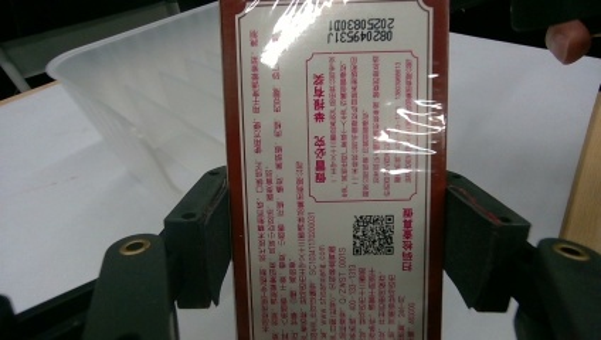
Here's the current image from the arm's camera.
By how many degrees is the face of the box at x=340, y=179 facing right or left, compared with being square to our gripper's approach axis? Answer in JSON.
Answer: {"direction": "left", "degrees": 1}
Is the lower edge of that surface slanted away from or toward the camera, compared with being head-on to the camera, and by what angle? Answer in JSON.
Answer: {"direction": "away", "degrees": 7}
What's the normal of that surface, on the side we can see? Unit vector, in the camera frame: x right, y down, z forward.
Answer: x=-0.02, y=0.08, z=-1.00
